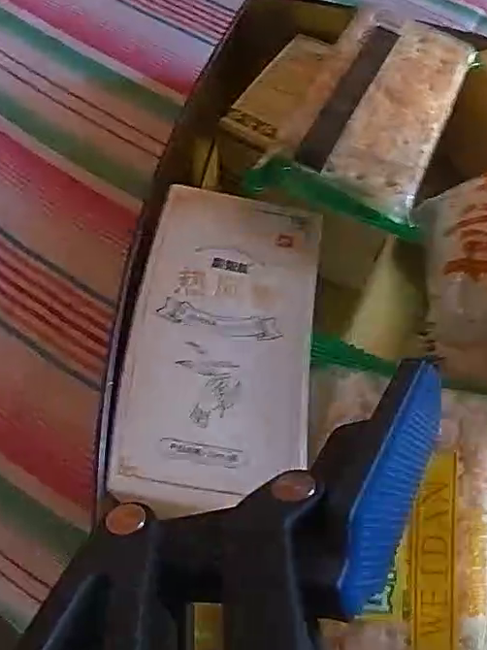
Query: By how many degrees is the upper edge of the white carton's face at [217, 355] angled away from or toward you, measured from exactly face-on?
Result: away by 24 degrees
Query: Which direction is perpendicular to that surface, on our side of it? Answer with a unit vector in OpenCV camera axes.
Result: (0.04, -0.45, -0.89)
